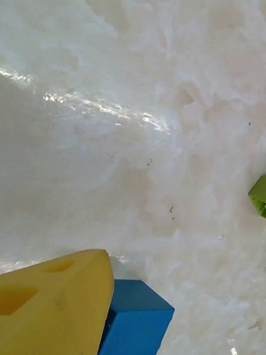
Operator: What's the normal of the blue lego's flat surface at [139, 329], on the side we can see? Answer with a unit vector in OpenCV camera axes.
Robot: (0.54, 0.30, -0.79)
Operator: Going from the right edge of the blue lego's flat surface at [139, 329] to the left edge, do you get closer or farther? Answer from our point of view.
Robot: Closer.
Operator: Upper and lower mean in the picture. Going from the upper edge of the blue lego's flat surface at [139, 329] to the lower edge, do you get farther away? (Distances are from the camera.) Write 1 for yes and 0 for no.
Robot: 1
